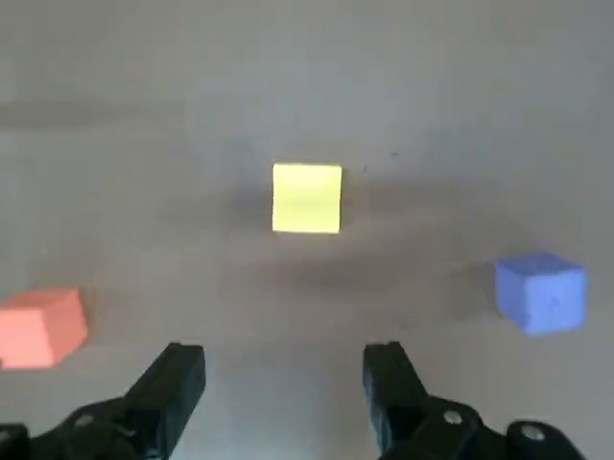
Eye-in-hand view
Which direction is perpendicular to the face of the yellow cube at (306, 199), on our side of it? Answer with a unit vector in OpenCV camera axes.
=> (-0.04, 0.17, -0.98)
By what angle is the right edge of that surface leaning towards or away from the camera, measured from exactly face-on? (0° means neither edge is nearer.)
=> Towards by 2°.
